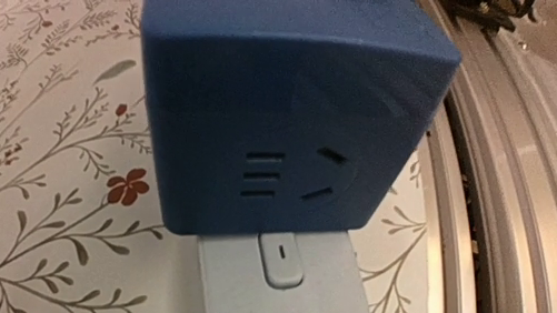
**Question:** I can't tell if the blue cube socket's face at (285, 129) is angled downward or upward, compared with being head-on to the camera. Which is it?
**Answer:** down

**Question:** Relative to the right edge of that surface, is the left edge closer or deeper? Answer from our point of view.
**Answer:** closer

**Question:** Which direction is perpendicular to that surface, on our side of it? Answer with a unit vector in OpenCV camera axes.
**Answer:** (0.16, 0.71, -0.69)

